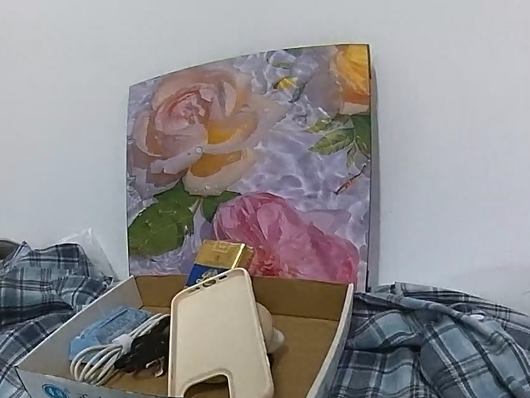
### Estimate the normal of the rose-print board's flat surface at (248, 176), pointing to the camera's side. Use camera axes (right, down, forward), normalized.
x=-0.38, y=-0.10, z=-0.92

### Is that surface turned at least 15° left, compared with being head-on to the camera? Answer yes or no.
Yes

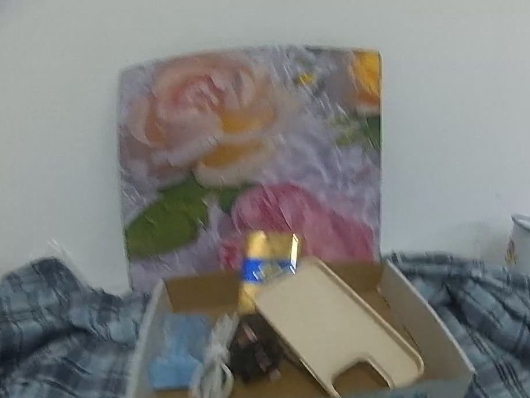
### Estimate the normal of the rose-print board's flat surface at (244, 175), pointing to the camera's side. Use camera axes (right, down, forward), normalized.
x=0.03, y=-0.02, z=-1.00

